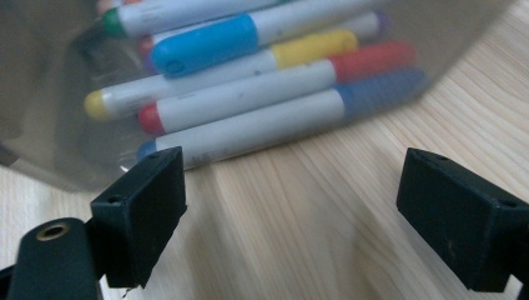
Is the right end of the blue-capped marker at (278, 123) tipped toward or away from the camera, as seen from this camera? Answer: Away from the camera.
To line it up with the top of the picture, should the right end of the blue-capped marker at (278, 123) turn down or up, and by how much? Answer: Turn it down by 15 deg.
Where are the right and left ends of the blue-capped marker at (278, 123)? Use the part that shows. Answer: (427, 82) and (139, 161)
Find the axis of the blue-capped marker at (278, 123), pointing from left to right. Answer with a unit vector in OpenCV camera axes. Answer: (0.95, -0.27, 0.15)
